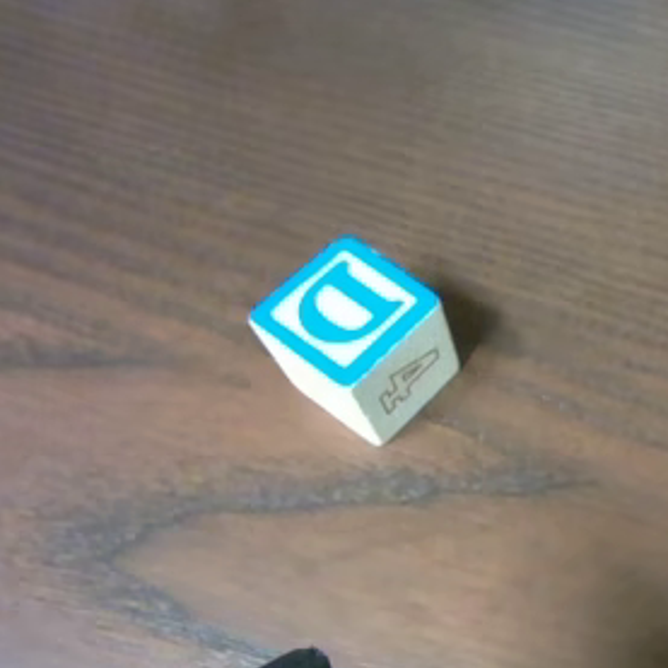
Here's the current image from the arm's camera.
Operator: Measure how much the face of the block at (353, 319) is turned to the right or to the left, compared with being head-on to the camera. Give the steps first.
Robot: Normal (right, down, forward): [-0.26, -0.49, -0.83]
Result: 16 degrees to the left.
